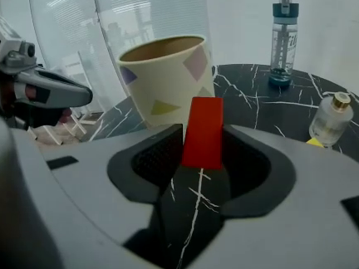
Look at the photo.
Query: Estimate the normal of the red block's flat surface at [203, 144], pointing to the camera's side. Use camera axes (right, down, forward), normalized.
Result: (-0.18, -0.17, -0.97)
